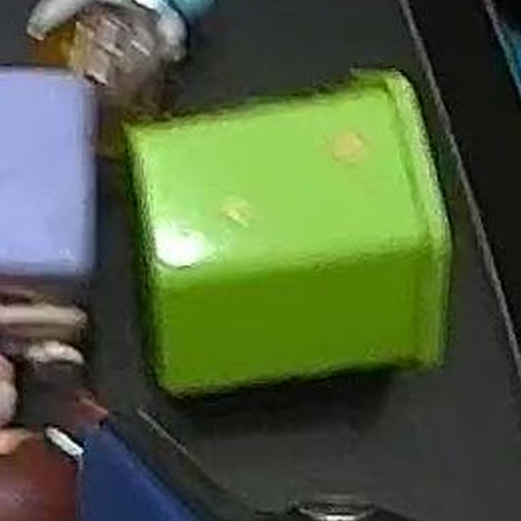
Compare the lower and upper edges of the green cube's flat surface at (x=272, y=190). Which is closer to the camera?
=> the lower edge
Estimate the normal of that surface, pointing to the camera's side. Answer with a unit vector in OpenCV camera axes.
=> x=0.05, y=-0.38, z=-0.92
